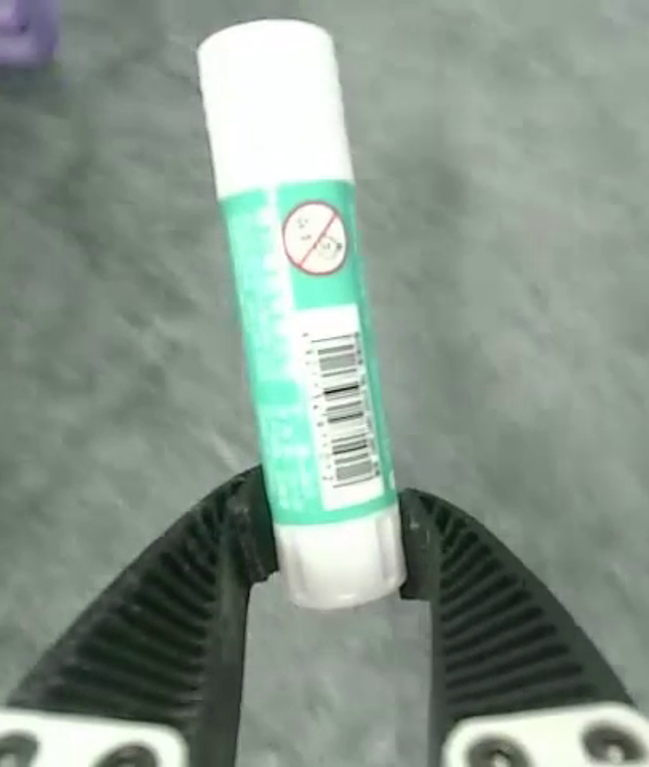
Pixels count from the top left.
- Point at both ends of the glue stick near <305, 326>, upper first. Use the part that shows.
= <255, 21> and <350, 606>
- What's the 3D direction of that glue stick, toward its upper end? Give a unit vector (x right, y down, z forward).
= [-0.16, -0.98, -0.09]
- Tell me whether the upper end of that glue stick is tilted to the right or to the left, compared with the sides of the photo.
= to the left
